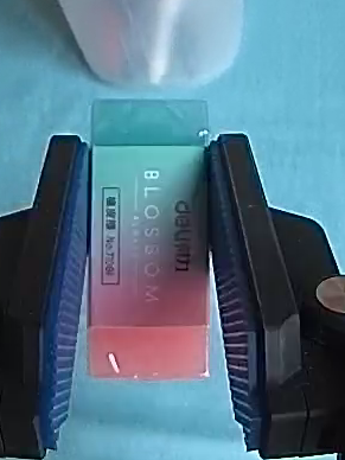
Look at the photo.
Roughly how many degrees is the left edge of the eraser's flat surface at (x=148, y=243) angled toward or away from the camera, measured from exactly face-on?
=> 3 degrees toward the camera.
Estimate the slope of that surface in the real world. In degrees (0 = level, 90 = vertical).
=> 34 degrees.
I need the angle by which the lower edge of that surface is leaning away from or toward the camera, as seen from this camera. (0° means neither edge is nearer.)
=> 8 degrees away from the camera.
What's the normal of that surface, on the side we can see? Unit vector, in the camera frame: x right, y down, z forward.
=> [0.08, 0.12, -0.99]
